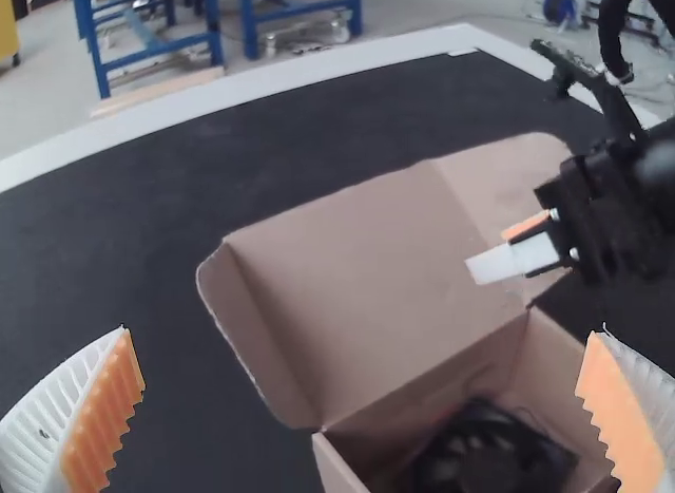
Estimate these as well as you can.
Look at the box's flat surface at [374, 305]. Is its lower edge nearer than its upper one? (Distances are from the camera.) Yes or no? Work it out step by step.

Normal (right, down, forward): x=0.23, y=-0.36, z=-0.91
Result: yes

